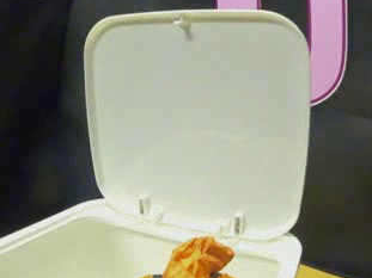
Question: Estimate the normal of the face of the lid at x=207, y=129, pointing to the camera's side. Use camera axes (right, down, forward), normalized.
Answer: [-0.48, 0.25, -0.84]

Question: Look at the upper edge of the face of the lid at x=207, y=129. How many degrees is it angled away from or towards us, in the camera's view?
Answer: 15° towards

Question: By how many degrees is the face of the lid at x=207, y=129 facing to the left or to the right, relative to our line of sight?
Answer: 26° left

